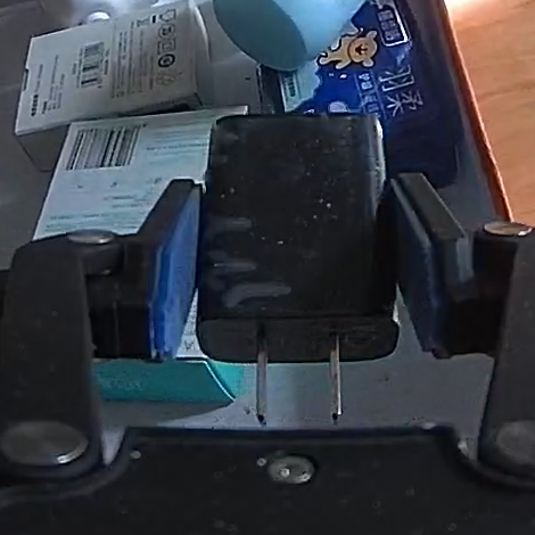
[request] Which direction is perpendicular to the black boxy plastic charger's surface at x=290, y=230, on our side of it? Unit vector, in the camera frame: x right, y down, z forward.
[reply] [-0.07, -0.45, -0.89]
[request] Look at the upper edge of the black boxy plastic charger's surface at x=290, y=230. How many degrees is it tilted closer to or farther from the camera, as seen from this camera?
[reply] 29 deg farther from the camera.
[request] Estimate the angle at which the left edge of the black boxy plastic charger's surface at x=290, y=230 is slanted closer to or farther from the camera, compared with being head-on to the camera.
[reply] 3 deg farther from the camera.
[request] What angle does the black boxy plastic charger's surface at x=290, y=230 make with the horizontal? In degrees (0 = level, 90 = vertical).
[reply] 11 deg.
